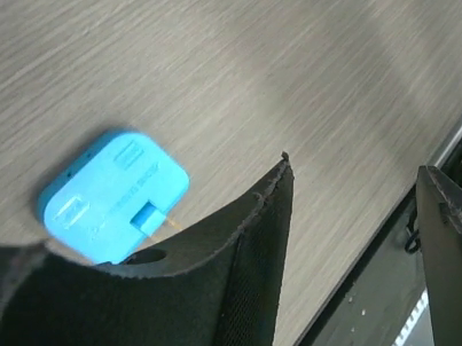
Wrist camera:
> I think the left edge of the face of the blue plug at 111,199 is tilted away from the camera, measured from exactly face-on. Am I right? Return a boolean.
false
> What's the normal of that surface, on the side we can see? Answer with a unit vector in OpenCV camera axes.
x=0.51, y=0.22, z=-0.83
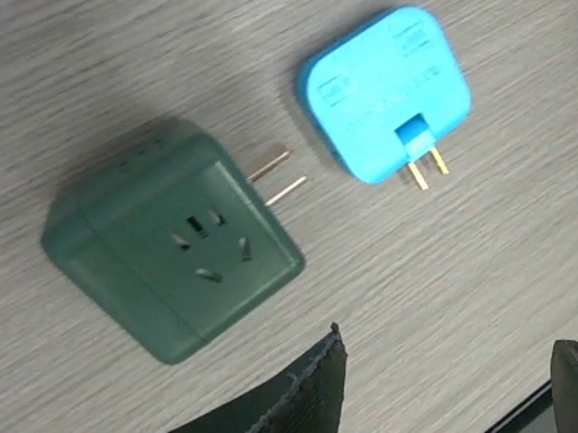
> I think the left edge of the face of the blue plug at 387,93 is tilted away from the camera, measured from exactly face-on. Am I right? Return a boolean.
false
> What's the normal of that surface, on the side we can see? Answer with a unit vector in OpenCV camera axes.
x=0.25, y=0.22, z=-0.94
